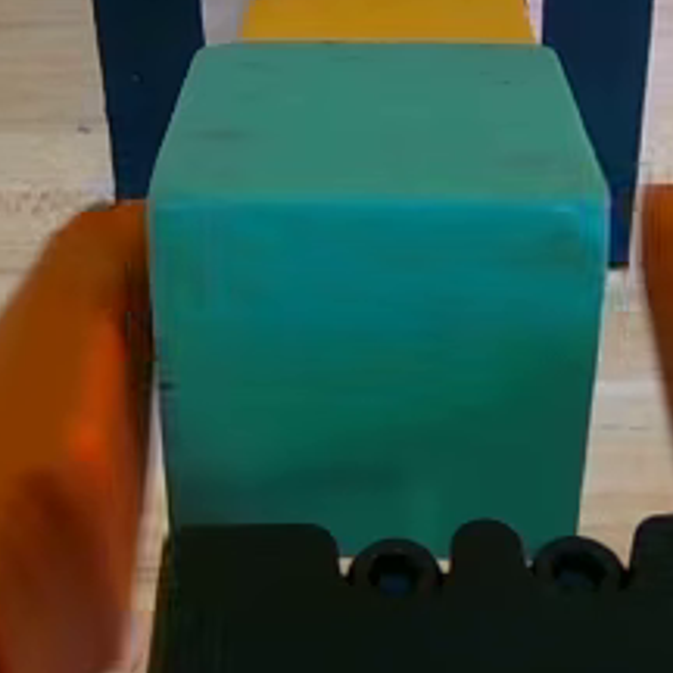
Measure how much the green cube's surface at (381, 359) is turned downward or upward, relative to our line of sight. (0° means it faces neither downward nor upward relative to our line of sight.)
Downward by 33 deg.

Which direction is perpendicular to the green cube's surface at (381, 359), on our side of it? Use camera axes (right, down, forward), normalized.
(-0.02, 0.53, -0.84)

